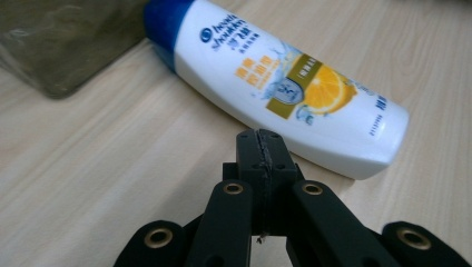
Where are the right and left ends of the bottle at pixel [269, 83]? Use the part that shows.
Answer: [391, 160] and [146, 6]
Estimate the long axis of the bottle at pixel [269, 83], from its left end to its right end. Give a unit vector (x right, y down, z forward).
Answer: [0.81, 0.56, -0.17]
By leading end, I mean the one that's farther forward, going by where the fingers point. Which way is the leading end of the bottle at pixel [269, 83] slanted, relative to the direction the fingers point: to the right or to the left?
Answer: To the left.
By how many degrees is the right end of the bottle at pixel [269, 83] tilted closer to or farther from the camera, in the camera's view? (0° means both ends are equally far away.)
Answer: 13° closer to the camera.
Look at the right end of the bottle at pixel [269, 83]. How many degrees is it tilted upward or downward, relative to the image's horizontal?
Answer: 32° downward.
